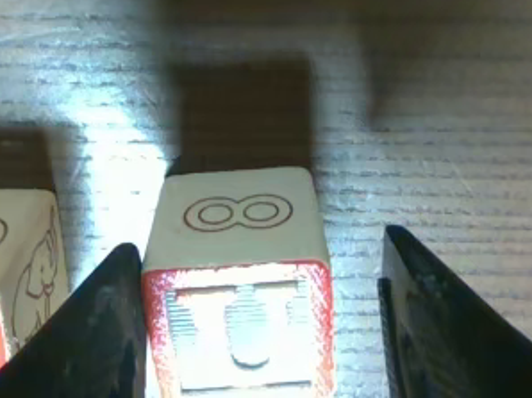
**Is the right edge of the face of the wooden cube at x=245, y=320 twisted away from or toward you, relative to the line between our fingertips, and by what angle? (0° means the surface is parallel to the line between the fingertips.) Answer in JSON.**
{"direction": "away", "degrees": 2}

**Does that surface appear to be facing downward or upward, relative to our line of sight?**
down

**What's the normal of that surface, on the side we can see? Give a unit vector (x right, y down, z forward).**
[0.05, 0.45, -0.89]

